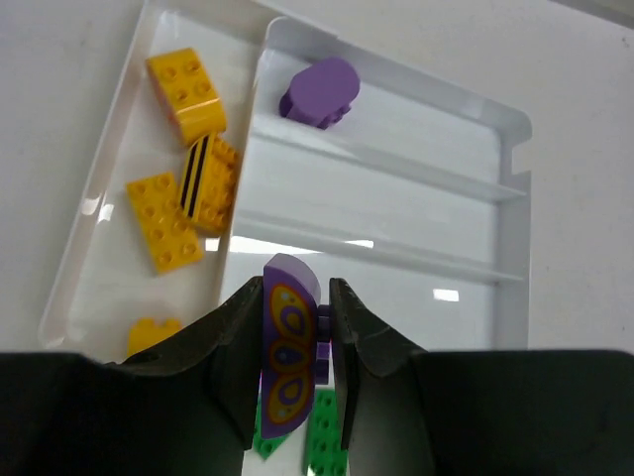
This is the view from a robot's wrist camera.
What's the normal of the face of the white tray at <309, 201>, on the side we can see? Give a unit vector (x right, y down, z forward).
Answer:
[0.33, -0.15, -0.93]
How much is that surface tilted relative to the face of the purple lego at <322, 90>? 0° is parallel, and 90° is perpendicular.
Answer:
3°.
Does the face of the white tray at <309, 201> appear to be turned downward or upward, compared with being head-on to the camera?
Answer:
Up.
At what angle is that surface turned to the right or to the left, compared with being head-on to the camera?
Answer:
Right by 19°.
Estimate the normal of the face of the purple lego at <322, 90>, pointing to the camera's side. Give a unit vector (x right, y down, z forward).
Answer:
[0.35, -0.10, -0.93]
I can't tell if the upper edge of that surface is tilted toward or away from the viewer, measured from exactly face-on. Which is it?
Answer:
Away.
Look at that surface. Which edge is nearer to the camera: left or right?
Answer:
Left.
